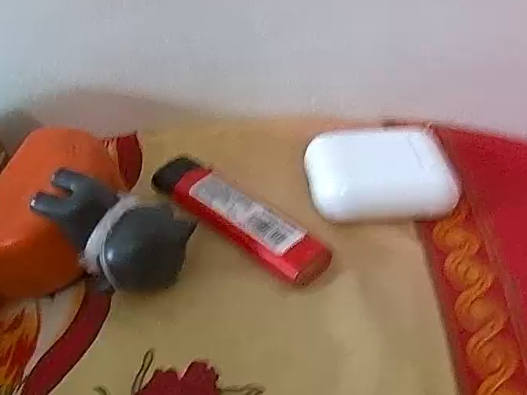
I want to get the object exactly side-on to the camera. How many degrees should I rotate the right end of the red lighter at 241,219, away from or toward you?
turn it away from me by 38°
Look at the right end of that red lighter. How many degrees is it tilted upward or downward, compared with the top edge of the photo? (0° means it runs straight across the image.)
downward by 34°
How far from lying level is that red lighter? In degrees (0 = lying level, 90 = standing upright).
0°
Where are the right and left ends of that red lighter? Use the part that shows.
321,276 and 159,166
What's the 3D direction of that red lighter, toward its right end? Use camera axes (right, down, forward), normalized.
[0.68, 0.45, -0.58]
